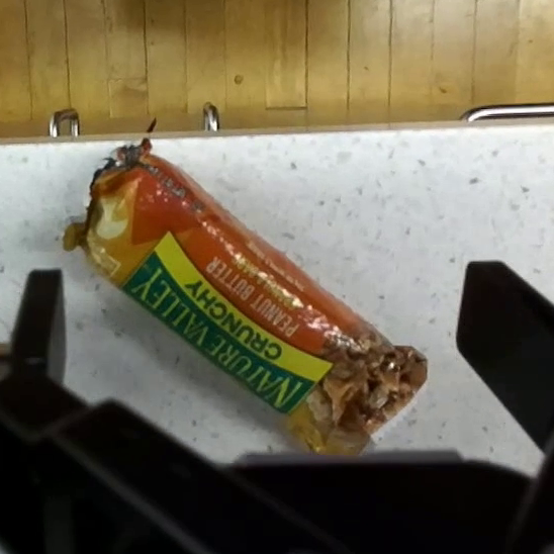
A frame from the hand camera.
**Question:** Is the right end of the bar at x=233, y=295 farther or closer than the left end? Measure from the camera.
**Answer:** farther

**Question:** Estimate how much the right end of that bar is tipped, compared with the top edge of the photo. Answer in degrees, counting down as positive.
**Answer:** 40

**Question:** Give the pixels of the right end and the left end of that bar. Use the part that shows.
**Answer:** x=390, y=424 and x=90, y=177

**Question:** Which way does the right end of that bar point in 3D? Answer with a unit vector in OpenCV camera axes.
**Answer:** x=0.76, y=0.63, z=0.18

